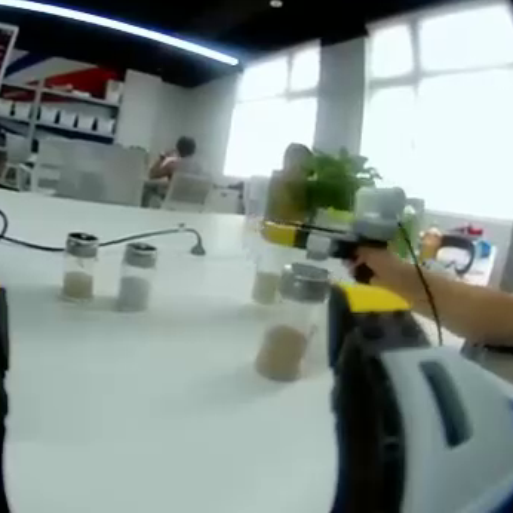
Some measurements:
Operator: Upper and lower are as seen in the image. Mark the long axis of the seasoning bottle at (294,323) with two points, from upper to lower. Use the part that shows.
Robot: (311,265) and (272,379)
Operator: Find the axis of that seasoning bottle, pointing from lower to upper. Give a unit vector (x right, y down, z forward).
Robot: x=0.20, y=-0.94, z=-0.27
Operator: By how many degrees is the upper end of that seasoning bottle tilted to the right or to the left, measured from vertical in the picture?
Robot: right by 19 degrees
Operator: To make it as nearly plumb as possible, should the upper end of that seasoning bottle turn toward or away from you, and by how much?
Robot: turn it away from me by 2 degrees
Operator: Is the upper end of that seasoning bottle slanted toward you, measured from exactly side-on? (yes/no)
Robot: yes
